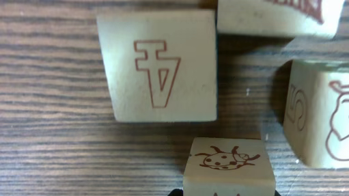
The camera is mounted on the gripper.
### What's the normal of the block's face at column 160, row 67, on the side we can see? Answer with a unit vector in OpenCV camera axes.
(-0.20, 0.26, -0.94)

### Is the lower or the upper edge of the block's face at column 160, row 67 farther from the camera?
The lower edge

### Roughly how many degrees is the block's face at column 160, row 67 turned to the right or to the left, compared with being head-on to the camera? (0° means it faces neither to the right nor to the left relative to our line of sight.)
15 degrees to the left

